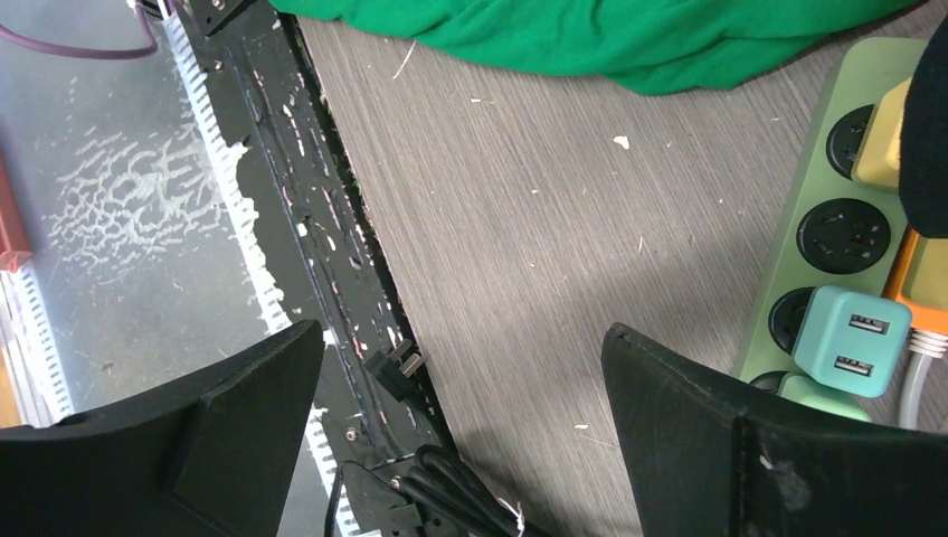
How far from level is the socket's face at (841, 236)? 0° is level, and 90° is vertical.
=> 1 degree
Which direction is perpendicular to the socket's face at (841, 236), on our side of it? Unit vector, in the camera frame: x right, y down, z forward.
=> (-0.40, 0.03, -0.91)
